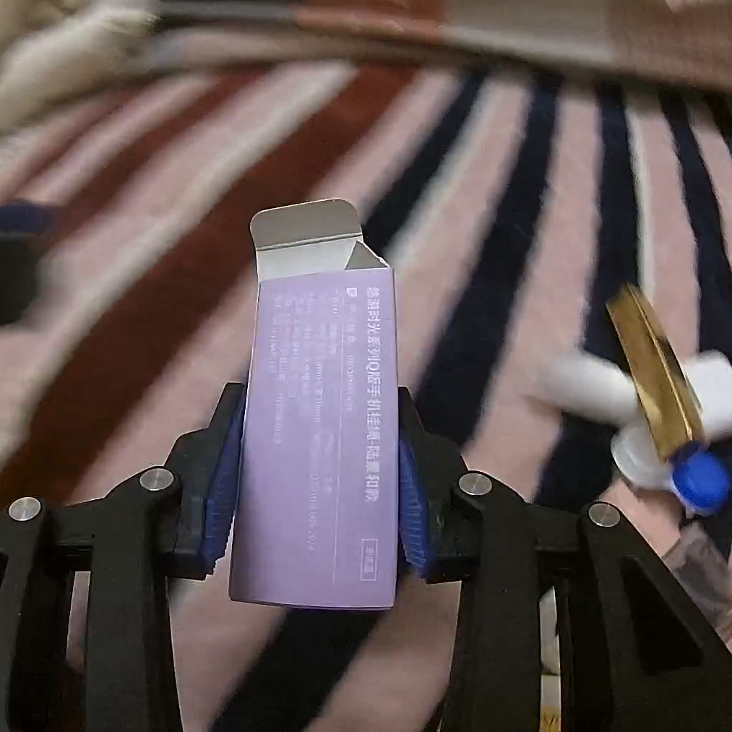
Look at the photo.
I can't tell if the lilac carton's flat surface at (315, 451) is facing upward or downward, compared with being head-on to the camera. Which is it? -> upward
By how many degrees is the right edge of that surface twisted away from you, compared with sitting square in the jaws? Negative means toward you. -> -10
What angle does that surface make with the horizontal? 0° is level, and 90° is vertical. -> 6 degrees
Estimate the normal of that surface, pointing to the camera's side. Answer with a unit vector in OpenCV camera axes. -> (-0.07, -0.40, -0.91)
